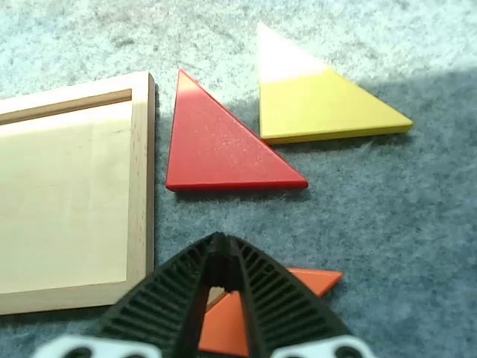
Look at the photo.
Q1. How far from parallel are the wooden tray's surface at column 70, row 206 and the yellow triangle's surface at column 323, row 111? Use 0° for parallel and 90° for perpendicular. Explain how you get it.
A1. Normal (right, down, forward): x=-0.23, y=-0.32, z=-0.92
Other normal: x=-0.24, y=-0.35, z=-0.91
Result: 2°

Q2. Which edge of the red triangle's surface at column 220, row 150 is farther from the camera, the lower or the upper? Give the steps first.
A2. Normal (right, down, forward): x=-0.23, y=-0.31, z=-0.92
Result: The upper edge

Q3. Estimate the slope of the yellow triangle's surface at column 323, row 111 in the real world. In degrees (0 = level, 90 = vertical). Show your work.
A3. Normal (right, down, forward): x=-0.24, y=-0.35, z=-0.91
Up: x=-0.21, y=-0.32, z=-0.92
Result: 3°

